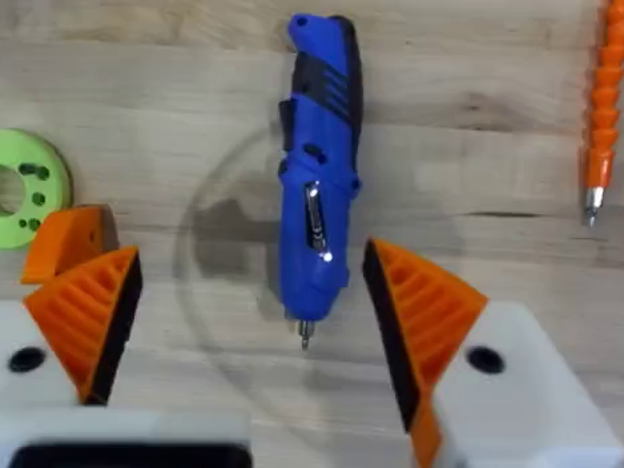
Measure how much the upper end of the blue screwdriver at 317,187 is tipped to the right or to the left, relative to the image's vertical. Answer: right by 4°
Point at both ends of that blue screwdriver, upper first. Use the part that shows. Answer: 331,15 and 305,349
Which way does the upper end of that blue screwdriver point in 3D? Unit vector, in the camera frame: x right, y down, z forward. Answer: (0.08, -1.00, -0.06)
